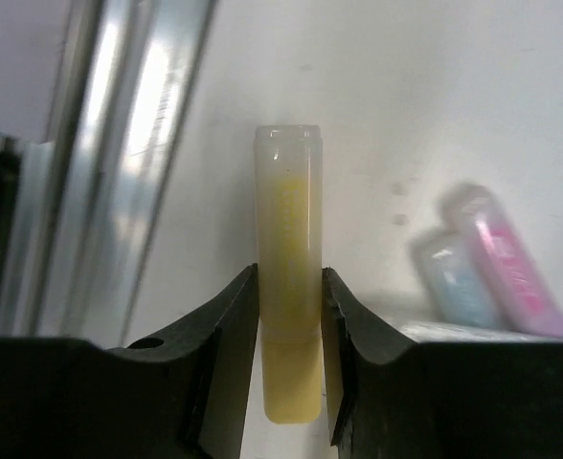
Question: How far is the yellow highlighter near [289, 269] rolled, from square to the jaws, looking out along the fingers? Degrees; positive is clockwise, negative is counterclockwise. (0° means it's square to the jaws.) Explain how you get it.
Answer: Ends: upper [290, 125]; lower [289, 423]
Axis, lower to upper (right, down, forward): (0.00, -0.99, -0.14)
Fingers: (0.05, -0.77, 0.64)
Result: 0

